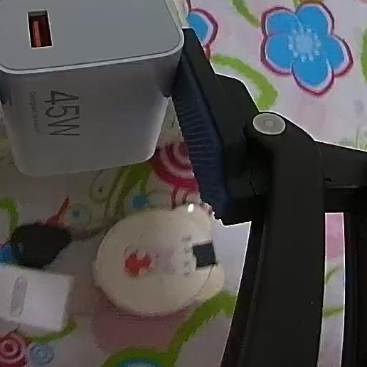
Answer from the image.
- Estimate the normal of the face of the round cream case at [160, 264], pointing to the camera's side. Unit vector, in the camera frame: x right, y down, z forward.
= (0.09, -0.17, -0.98)
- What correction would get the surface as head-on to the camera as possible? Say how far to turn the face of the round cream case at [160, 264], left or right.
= Turn it left by 3°.
